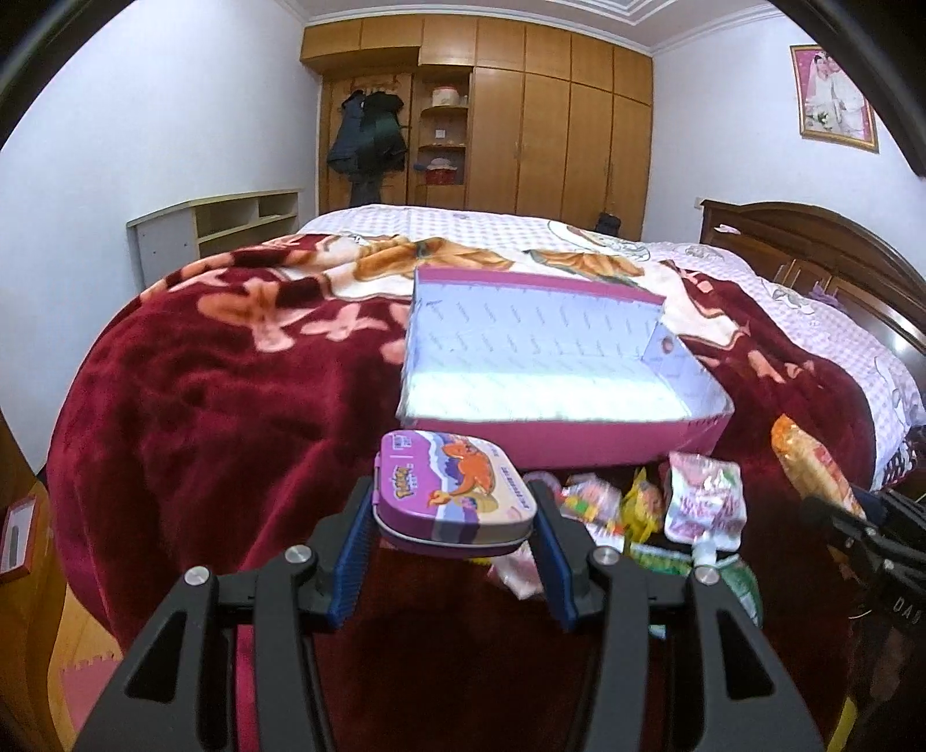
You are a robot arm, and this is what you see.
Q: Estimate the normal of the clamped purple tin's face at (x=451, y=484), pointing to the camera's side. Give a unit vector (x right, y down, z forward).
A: x=0.16, y=-0.93, z=-0.35
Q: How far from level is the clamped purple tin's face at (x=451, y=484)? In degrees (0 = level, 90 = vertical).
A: 14°.
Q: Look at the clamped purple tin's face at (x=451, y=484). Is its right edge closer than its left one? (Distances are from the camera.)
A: No.
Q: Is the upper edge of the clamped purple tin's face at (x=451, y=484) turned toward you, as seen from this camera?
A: No.
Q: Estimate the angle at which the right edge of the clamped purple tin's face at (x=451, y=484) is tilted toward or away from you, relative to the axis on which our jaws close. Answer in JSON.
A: {"direction": "away", "degrees": 7}
